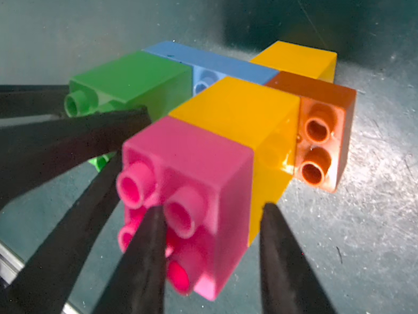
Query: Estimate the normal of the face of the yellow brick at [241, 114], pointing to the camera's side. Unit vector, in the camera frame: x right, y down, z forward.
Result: (0.08, -0.79, -0.60)
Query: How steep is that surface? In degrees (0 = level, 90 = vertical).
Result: 86°
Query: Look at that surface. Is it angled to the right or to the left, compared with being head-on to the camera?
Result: right
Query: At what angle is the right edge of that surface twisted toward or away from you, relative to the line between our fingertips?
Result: away by 4°
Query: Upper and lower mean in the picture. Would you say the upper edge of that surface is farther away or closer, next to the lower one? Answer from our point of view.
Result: farther away
